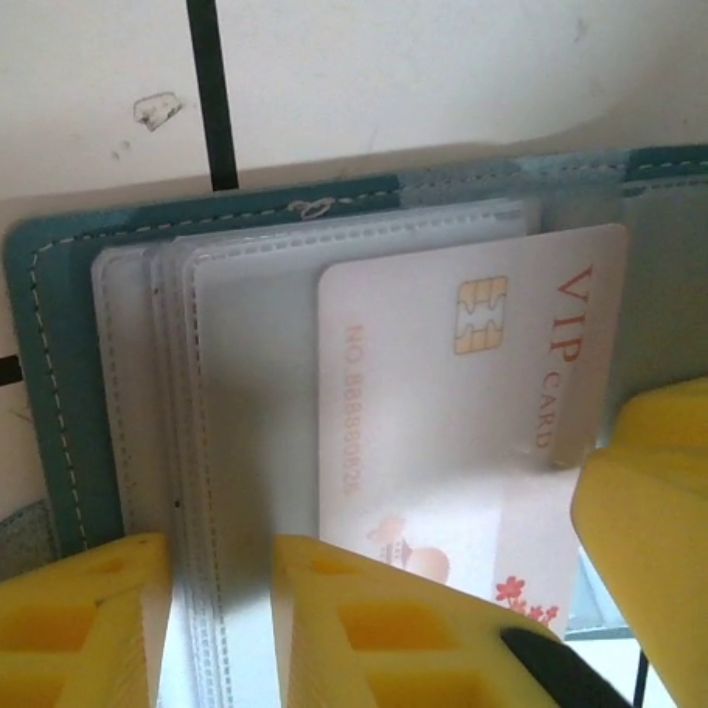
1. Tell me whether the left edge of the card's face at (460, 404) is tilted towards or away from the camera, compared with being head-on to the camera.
Towards the camera
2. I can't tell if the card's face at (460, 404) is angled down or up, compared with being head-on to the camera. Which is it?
Down
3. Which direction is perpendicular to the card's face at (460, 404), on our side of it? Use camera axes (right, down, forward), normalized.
[0.48, 0.33, -0.82]
